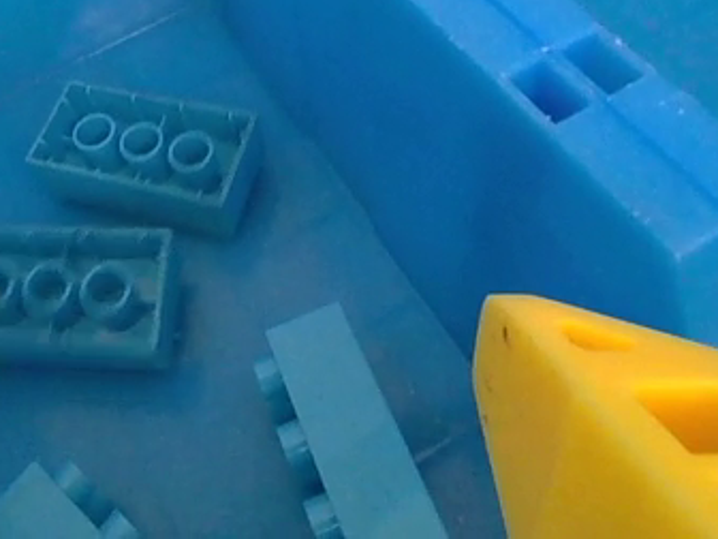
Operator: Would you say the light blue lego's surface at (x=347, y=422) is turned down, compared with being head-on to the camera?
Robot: No
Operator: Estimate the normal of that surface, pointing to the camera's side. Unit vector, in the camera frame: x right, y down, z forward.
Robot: [-0.06, -0.44, -0.90]
